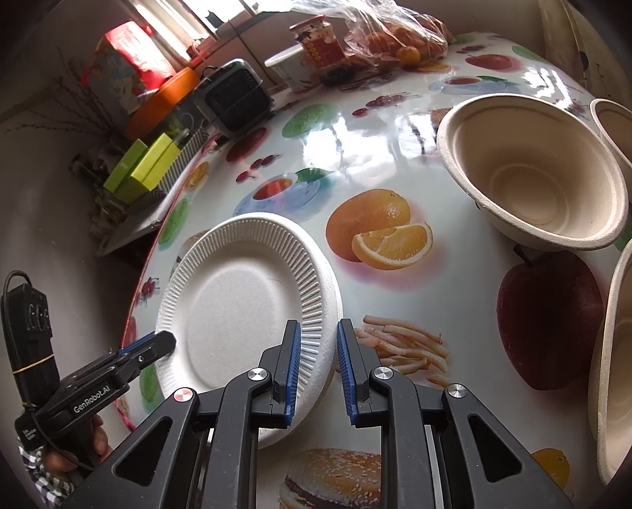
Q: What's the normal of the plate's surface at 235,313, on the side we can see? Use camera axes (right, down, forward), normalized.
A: [-0.42, -0.40, -0.81]
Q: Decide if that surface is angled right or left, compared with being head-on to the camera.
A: Left.
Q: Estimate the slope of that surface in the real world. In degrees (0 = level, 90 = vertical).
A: 6°.
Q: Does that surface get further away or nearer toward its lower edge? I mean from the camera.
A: Nearer.
